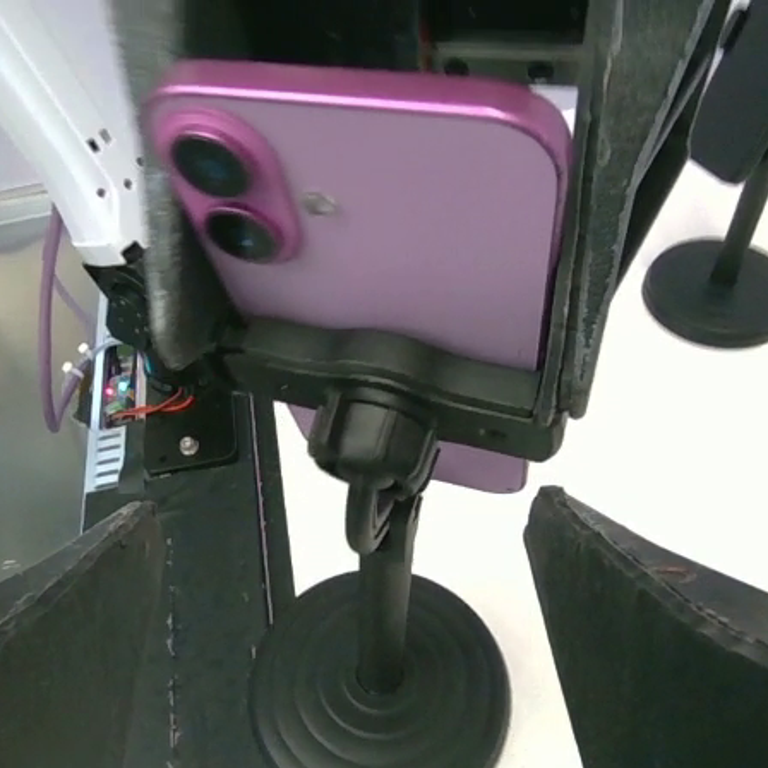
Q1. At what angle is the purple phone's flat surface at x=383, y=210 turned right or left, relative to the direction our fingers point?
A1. 17 degrees left

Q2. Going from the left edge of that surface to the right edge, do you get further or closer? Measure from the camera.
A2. Closer

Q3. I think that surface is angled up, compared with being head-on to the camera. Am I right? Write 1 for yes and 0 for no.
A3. 0

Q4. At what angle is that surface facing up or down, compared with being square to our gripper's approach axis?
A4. 16 degrees down

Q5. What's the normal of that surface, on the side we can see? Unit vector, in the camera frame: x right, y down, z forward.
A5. [-0.26, 0.86, -0.44]

